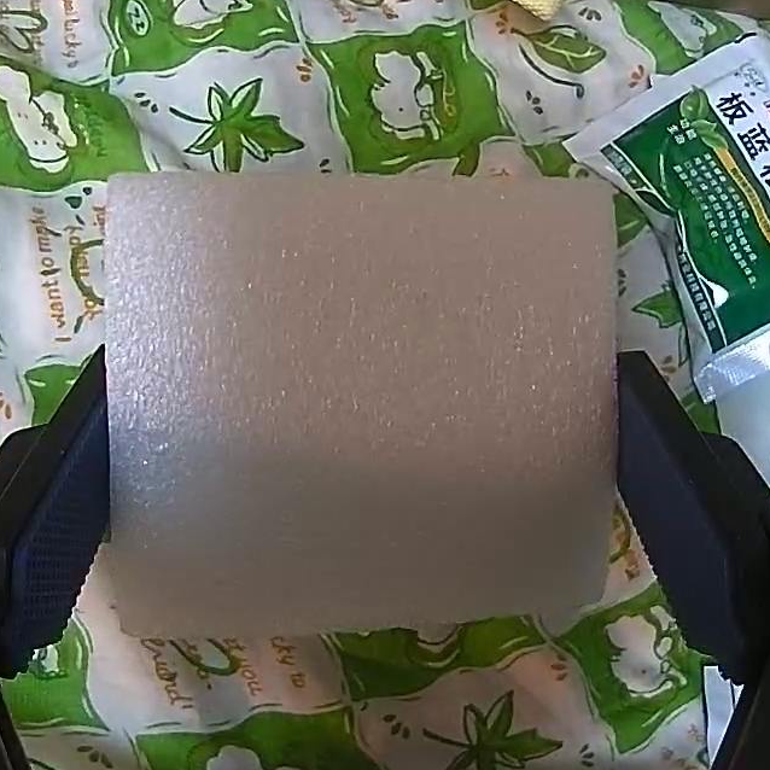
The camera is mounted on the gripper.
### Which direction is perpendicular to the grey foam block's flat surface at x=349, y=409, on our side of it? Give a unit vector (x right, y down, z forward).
(0.17, 0.14, -0.98)

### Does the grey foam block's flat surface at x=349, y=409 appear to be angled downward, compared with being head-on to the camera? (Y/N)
Y

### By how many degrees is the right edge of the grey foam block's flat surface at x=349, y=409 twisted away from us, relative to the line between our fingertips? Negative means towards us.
7

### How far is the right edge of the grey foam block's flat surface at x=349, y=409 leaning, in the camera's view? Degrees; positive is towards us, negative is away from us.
-7

